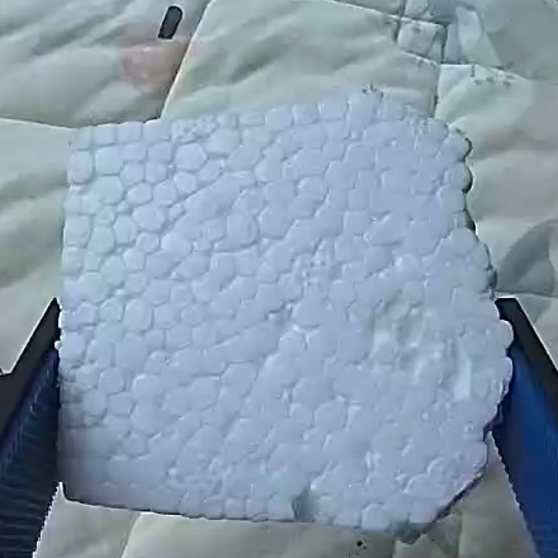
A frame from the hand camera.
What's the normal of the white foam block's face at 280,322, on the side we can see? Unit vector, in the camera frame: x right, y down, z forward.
(-0.07, -0.28, -0.96)
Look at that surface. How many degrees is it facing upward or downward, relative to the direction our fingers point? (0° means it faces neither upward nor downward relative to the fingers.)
43° up
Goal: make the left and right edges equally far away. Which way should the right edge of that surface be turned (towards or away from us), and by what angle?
turn it 4° away from us
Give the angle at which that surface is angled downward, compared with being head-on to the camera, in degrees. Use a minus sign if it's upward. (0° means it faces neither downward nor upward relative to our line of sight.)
-13
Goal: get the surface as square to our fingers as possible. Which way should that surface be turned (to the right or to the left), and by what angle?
turn it 6° right
